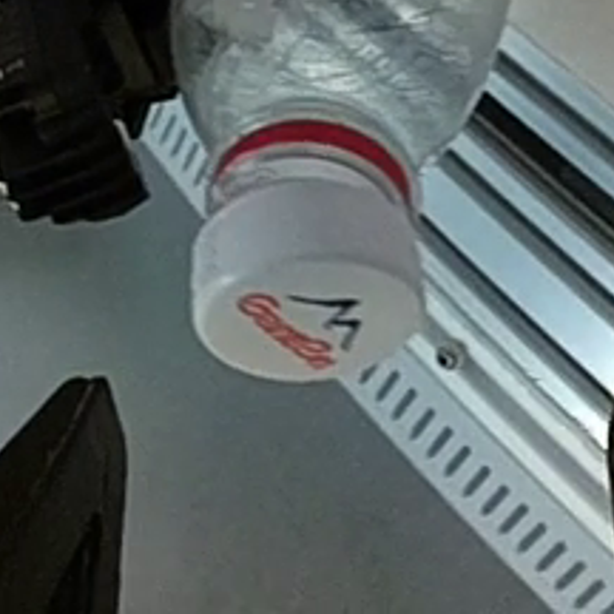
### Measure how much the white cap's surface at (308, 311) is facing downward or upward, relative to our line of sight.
Downward by 53 deg

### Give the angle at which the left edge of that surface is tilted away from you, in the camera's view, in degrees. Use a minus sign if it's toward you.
-1

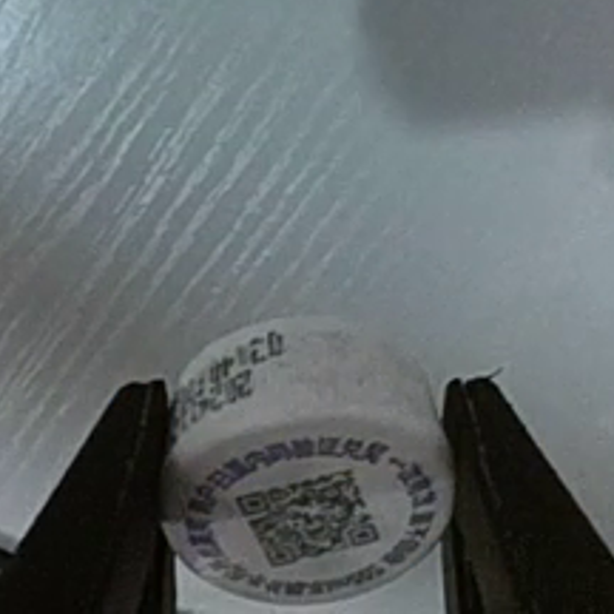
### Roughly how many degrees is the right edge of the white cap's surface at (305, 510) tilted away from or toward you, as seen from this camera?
Away from me by 9 deg

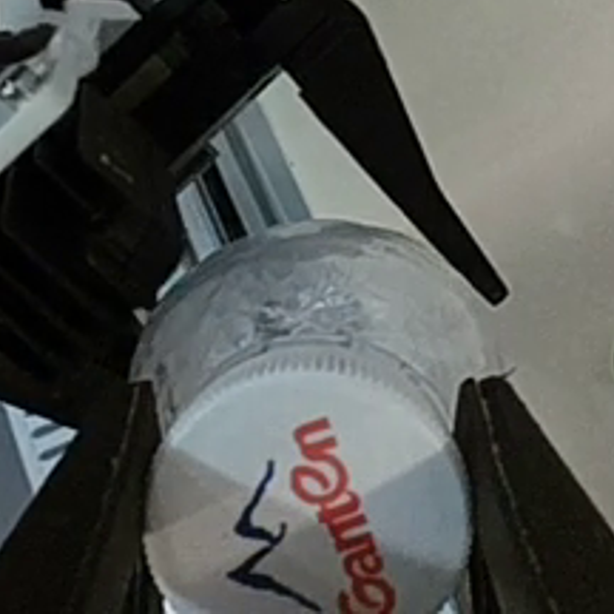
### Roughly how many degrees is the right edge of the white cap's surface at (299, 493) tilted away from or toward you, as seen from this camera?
Toward me by 2 deg

